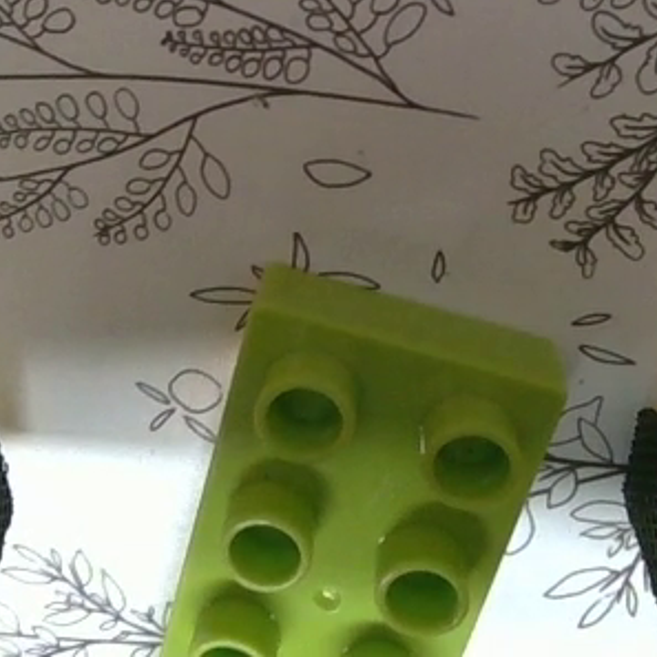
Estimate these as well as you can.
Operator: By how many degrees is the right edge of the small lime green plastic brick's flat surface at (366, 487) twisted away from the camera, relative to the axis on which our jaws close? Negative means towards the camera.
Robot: -7
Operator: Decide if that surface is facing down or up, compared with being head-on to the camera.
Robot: down
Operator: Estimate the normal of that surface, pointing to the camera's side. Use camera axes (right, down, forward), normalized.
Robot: x=-0.10, y=0.48, z=-0.87
